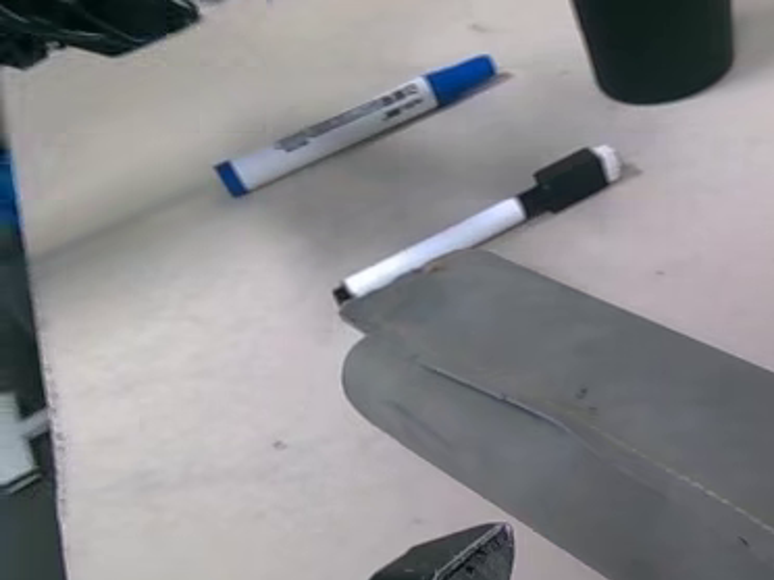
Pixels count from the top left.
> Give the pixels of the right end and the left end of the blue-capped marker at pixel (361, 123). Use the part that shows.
(494, 65) and (224, 183)
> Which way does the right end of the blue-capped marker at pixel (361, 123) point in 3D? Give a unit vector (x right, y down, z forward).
(0.89, -0.46, -0.01)
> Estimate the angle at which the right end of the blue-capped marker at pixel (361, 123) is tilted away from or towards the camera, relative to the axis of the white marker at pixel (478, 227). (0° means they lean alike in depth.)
3 degrees towards.
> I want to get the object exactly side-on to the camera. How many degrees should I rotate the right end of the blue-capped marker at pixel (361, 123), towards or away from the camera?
Turn it 3 degrees towards the camera.
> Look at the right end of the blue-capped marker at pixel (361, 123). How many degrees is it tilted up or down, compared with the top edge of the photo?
24 degrees up.
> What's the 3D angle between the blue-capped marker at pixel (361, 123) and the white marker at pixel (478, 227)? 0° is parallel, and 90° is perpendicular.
3 degrees.
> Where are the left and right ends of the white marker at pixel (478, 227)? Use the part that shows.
(335, 296) and (619, 160)
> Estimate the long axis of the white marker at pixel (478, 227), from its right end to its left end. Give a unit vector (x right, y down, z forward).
(-0.89, 0.46, -0.04)
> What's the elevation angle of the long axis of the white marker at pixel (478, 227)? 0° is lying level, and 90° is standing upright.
1 degree.
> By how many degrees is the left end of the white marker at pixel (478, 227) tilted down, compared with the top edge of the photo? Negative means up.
26
